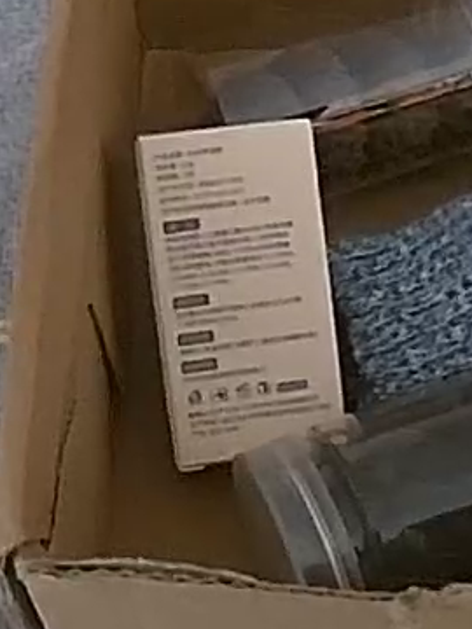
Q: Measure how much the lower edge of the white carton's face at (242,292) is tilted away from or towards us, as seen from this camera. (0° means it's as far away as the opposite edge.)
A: 4° away
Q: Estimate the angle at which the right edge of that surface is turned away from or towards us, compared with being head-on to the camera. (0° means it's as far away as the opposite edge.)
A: 4° away
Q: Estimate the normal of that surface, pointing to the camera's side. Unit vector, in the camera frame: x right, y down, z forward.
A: (0.07, 0.09, -0.99)
